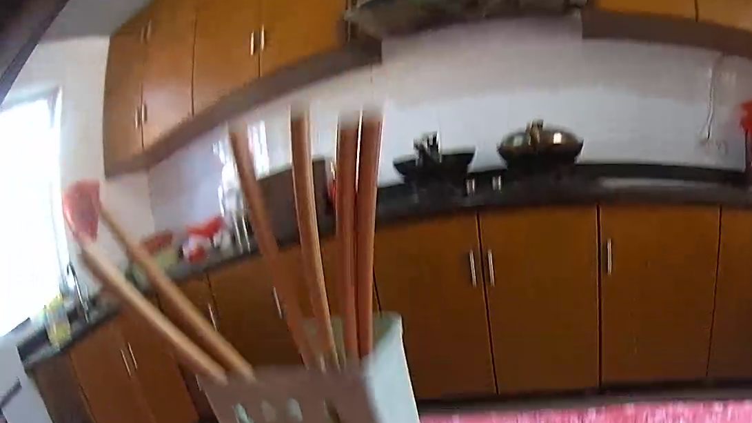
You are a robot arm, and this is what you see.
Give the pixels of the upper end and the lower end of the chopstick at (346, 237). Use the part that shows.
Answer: (351, 115) and (354, 361)
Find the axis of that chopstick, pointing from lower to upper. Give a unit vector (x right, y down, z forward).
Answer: x=0.02, y=-0.83, z=-0.56
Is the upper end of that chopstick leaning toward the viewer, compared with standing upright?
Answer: Yes.
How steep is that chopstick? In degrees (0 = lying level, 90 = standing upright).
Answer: 56 degrees.
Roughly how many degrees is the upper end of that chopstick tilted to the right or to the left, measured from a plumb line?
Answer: 7 degrees right.
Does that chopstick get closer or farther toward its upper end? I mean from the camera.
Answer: Closer.
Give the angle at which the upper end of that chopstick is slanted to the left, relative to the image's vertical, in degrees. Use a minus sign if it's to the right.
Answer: 1
